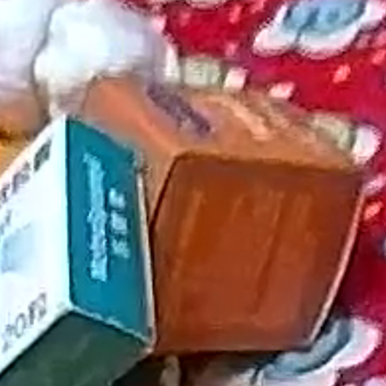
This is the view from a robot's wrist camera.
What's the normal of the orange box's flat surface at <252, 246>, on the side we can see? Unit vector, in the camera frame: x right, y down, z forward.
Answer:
[0.46, 0.39, -0.80]
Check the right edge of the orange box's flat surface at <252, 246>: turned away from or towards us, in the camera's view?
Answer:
Away.
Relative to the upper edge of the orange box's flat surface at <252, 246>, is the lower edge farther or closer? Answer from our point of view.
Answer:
Farther.
